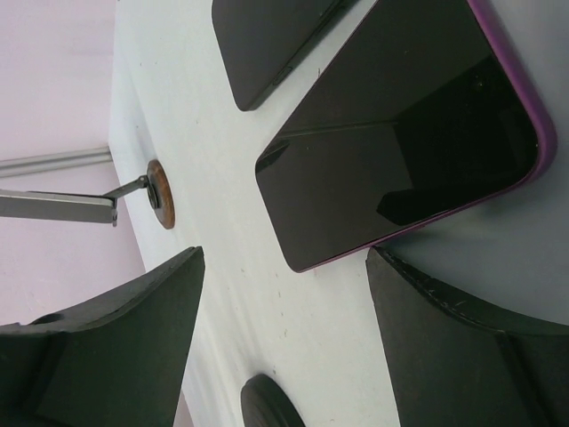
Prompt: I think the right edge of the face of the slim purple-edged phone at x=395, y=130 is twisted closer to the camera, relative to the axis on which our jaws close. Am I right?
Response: yes

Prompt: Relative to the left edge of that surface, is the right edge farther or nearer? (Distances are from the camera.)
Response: nearer

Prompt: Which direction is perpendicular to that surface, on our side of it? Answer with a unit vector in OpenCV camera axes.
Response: (-0.85, 0.23, -0.48)

